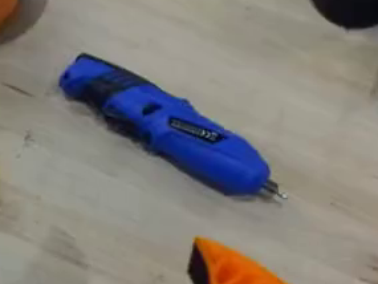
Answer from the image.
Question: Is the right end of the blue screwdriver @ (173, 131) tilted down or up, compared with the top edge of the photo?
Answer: Down

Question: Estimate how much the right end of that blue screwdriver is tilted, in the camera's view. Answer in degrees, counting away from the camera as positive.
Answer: -6

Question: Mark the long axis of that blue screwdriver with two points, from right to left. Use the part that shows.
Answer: (285, 199) and (67, 66)

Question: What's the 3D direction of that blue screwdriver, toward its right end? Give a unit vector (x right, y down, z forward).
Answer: x=0.84, y=0.53, z=-0.07

